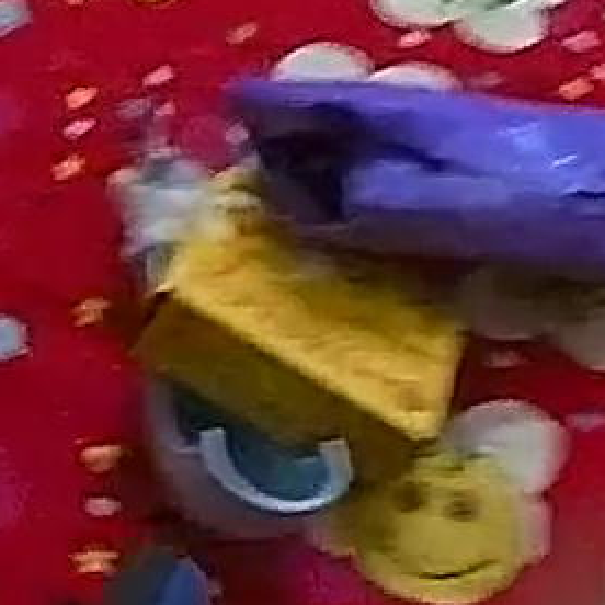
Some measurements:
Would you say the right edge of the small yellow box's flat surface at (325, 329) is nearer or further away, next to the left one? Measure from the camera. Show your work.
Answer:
Normal (right, down, forward): [0.43, -0.52, -0.74]
Result: Further away.
